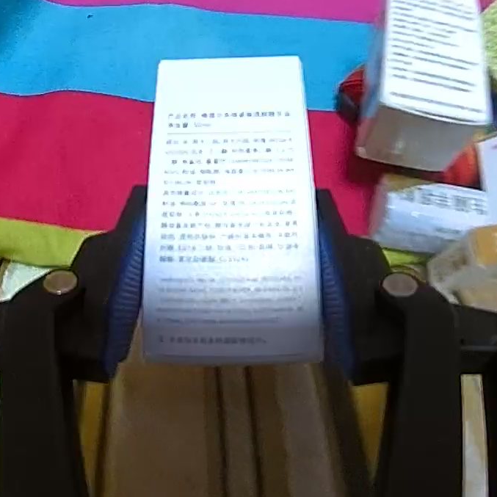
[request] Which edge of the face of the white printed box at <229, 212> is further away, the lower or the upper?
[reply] Upper
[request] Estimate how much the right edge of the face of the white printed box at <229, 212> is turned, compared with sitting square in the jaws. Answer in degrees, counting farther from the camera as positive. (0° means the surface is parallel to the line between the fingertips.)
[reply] -5
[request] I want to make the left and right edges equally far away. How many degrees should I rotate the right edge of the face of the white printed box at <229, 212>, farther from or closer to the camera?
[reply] Turn it farther from the camera by 4°
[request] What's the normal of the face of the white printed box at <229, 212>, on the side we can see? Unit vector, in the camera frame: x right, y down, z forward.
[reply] [-0.03, -0.20, -0.98]
